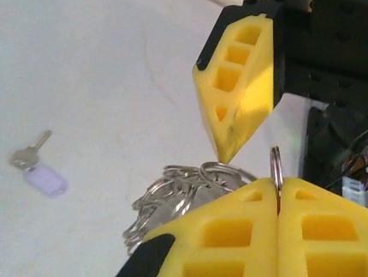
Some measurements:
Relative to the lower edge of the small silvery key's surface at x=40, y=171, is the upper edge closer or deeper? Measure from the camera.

deeper

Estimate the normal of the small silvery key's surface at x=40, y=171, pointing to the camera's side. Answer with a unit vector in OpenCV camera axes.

[0.27, -0.53, -0.80]

